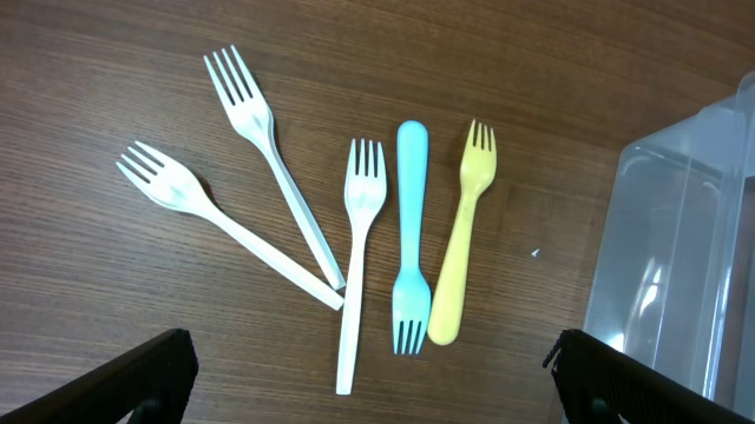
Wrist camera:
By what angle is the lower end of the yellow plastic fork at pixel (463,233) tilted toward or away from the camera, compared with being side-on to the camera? 8 degrees toward.
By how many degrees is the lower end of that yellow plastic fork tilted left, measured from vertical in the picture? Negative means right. 12
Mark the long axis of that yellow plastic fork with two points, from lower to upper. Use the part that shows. (438,344) and (486,122)
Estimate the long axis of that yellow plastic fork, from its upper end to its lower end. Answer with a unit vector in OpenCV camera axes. x=-0.24, y=0.96, z=-0.14
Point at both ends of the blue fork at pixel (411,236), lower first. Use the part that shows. (410,354) and (411,121)
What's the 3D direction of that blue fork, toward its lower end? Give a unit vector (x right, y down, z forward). x=-0.02, y=0.99, z=-0.17
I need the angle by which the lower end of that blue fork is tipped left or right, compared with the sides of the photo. 0 degrees.
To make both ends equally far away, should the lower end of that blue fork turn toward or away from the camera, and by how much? Turn it 7 degrees away from the camera.
